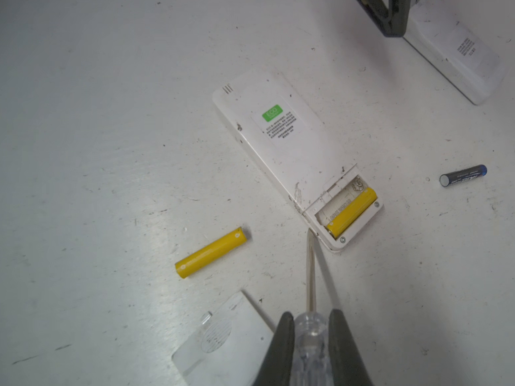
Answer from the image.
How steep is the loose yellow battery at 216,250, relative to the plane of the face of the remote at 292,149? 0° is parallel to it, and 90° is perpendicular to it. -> 3°
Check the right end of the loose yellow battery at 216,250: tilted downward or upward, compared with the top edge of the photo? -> upward
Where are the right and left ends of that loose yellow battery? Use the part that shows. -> 249,230 and 177,273
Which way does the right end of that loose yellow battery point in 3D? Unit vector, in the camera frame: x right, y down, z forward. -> x=0.88, y=-0.46, z=0.12
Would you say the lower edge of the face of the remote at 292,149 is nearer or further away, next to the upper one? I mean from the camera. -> nearer
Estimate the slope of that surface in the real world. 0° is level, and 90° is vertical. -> 2°
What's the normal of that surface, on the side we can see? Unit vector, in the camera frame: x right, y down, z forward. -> x=0.02, y=-0.32, z=-0.95
